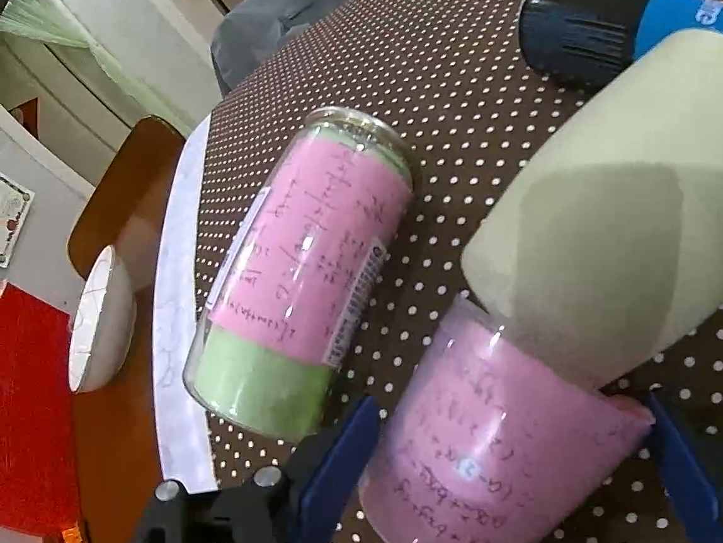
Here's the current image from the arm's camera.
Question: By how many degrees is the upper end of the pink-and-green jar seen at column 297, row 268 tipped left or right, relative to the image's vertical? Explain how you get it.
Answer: Ends: upper column 373, row 116; lower column 245, row 430
Result: Right by 22°.

